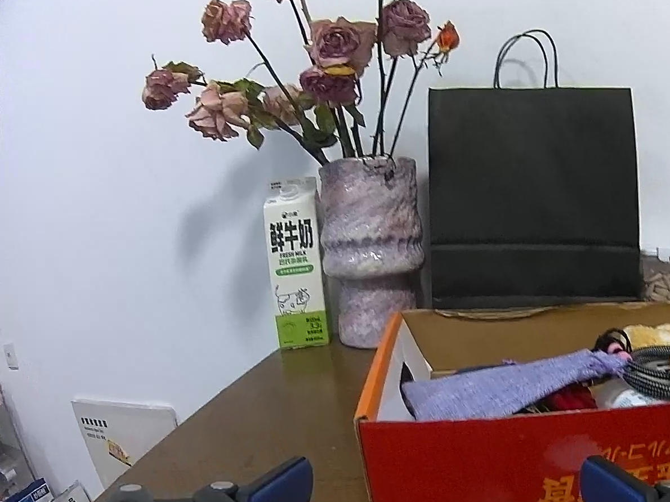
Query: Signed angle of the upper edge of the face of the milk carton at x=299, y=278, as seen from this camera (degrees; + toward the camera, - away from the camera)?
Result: 6
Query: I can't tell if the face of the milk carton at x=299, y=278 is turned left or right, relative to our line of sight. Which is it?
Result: left
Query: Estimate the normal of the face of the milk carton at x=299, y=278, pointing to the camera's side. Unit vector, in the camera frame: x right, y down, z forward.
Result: x=-0.10, y=0.05, z=-0.99
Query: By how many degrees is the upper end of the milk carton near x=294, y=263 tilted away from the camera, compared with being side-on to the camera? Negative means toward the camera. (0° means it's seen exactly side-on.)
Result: -3
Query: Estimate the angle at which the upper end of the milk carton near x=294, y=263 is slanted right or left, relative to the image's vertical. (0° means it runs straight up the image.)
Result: 7 degrees left
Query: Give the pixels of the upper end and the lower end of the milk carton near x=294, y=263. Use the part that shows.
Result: x=286, y=179 and x=307, y=348
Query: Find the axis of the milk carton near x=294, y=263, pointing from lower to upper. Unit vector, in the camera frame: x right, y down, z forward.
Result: x=-0.12, y=-0.99, z=-0.03
